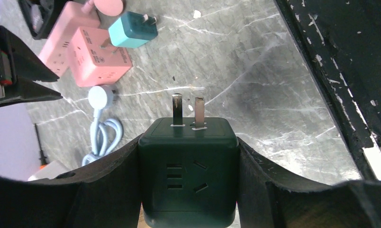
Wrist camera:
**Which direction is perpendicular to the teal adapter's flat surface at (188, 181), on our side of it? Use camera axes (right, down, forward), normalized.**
(-0.05, 0.22, -0.98)

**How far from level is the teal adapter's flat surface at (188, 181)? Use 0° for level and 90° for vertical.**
34°

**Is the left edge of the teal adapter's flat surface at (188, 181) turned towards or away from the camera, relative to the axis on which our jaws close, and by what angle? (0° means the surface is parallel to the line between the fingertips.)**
0°

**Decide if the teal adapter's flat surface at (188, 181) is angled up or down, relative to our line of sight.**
down

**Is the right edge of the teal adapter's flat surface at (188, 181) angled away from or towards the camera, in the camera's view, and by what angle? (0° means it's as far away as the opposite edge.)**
4° towards the camera

